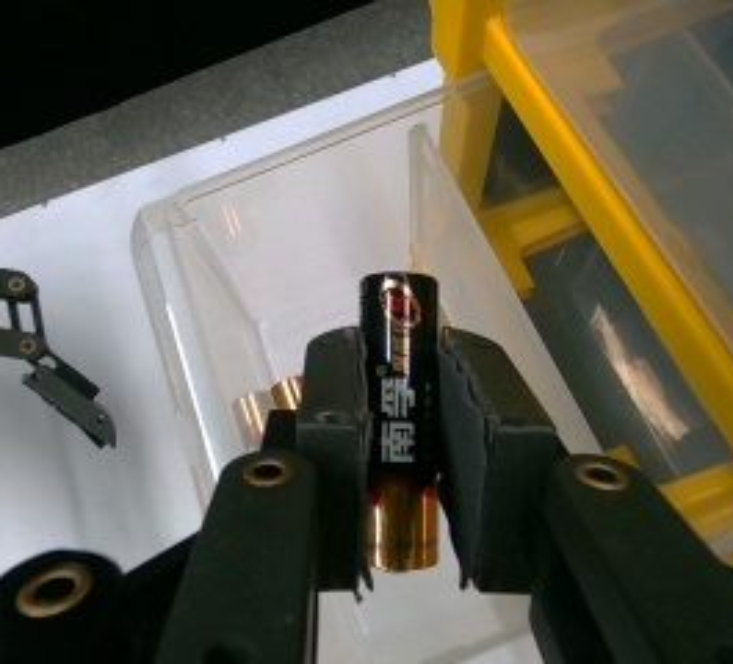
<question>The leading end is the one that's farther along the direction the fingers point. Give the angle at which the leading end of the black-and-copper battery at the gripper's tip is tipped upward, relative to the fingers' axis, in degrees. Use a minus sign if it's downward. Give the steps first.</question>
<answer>Ends: upper 400,272; lower 403,571
Axis, lower to upper (right, down, forward): x=0.00, y=-0.98, z=0.22
Fingers: x=-0.05, y=-0.29, z=0.95
Result: 60</answer>
